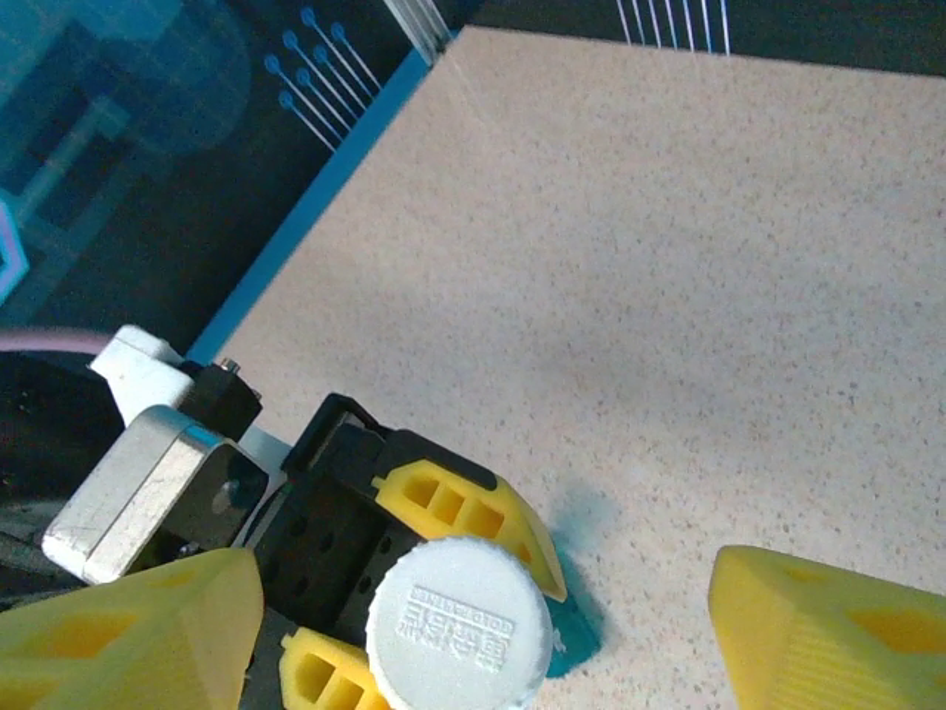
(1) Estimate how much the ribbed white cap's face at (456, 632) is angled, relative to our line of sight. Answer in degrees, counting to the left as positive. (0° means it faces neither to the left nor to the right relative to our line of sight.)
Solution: 6
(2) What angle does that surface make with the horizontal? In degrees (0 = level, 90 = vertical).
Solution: 23°
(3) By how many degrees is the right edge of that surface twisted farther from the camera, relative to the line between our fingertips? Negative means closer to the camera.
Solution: -3
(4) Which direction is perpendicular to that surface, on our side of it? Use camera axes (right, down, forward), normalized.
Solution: (-0.07, -0.42, -0.90)
